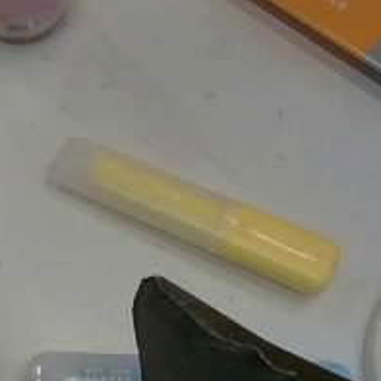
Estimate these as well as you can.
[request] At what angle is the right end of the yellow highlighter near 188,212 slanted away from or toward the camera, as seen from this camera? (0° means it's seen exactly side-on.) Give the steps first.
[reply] Ends: right 332,275; left 56,154
Axis, left to right (right, down, forward): (0.91, 0.40, -0.12)
Result: 7° toward
